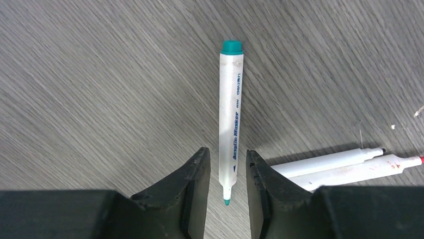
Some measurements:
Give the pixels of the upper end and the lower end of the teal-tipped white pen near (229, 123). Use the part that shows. (231, 40) and (226, 204)
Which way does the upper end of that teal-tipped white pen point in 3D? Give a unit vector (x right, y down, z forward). [0.00, -0.93, -0.37]
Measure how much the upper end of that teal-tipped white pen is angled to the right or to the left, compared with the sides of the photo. 2 degrees to the right
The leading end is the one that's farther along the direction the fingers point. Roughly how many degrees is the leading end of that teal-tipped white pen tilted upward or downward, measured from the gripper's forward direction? 64 degrees upward
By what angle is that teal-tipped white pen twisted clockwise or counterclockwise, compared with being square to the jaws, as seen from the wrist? 2 degrees clockwise
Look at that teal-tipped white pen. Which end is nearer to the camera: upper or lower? The upper end
